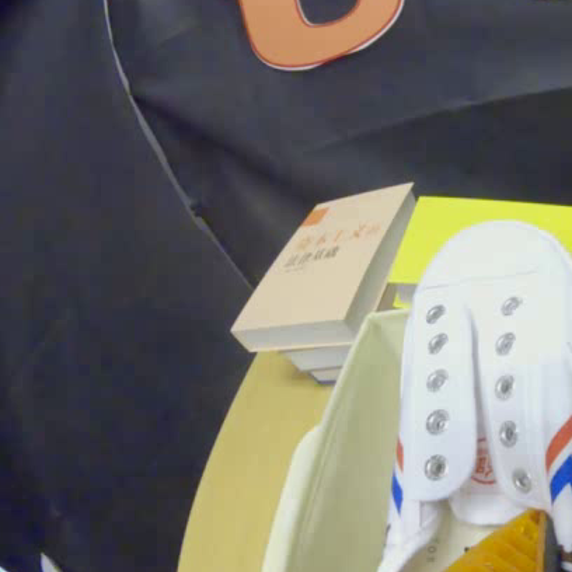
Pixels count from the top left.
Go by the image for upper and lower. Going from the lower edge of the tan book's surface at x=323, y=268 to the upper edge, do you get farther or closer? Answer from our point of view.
Farther
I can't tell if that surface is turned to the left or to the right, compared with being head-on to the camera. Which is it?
To the left
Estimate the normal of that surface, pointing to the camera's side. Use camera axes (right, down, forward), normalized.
[-0.51, -0.71, -0.48]
